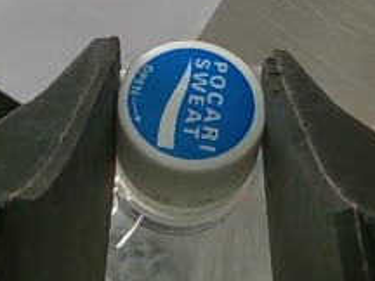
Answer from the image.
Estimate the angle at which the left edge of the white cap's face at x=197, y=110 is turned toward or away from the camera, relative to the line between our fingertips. 8° toward the camera
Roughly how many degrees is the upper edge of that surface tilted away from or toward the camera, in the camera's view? 32° away from the camera
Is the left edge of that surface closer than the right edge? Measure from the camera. yes
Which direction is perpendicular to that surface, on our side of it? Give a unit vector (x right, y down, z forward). (0.12, -0.48, -0.87)
